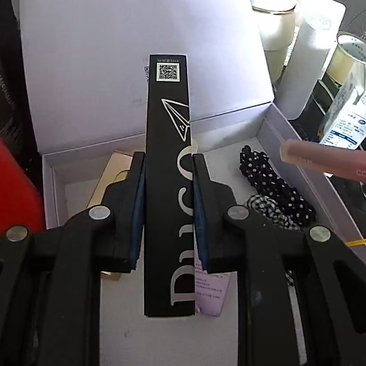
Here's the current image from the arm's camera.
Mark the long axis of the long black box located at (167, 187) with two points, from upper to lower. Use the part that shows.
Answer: (164, 54) and (170, 316)
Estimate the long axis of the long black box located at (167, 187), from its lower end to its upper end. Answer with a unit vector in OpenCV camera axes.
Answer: x=-0.04, y=-0.98, z=0.21
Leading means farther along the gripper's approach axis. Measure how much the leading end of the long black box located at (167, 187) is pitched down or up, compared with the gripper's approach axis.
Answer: Up by 43 degrees
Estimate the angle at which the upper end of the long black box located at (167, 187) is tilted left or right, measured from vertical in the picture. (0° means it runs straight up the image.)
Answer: Left by 1 degree
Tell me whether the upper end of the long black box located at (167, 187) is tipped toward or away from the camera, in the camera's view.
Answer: Away from the camera
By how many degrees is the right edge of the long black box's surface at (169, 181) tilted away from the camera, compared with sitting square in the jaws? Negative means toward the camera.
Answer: 2
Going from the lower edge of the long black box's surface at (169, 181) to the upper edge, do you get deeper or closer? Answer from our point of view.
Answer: Deeper
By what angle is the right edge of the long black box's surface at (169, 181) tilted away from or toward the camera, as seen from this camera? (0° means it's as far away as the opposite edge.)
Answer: Away from the camera by 4 degrees
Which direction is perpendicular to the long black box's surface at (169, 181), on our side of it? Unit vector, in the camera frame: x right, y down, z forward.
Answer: x=0.11, y=-0.22, z=-0.97
